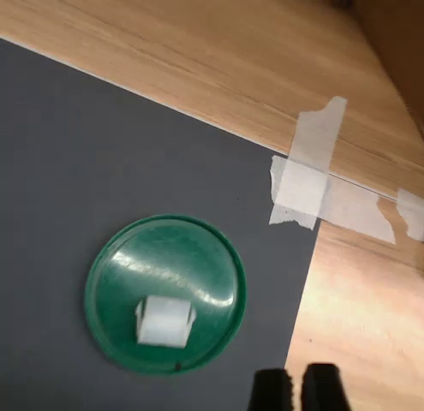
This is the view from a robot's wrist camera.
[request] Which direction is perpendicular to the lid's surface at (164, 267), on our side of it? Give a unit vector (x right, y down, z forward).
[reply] (0.26, -0.15, -0.95)
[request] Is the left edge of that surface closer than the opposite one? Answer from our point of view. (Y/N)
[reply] Y
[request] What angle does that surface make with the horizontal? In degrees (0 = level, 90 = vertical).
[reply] 0°.
